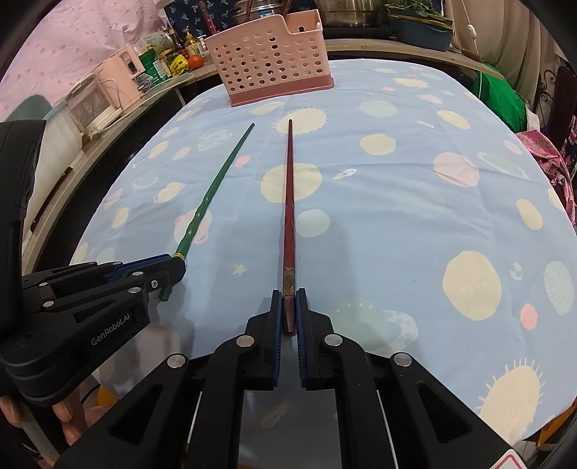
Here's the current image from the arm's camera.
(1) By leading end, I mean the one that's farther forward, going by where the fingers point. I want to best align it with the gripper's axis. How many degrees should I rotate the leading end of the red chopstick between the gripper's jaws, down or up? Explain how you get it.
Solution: Ends: upper (290,119); lower (288,335)
Axis, lower to upper (right, down, forward): (0.01, -0.81, 0.59)
Fingers: (0.00, -0.22, 0.98)
Result: Turn it down by 41°.
